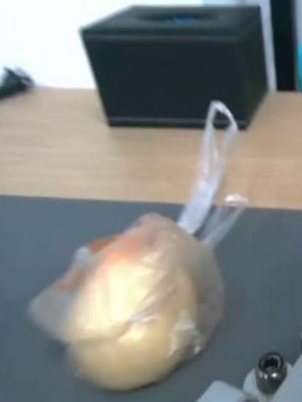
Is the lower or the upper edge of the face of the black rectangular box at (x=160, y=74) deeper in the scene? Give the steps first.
Normal (right, down, forward): [-0.47, 0.50, -0.73]
Result: the lower edge
